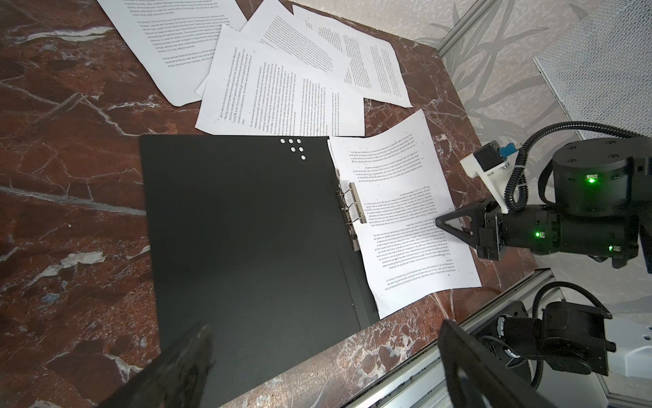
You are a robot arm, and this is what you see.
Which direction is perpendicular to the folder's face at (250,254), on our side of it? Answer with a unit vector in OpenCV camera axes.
x=0.43, y=-0.34, z=-0.84
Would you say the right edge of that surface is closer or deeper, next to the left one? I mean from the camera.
deeper
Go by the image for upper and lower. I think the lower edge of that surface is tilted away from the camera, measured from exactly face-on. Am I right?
nope
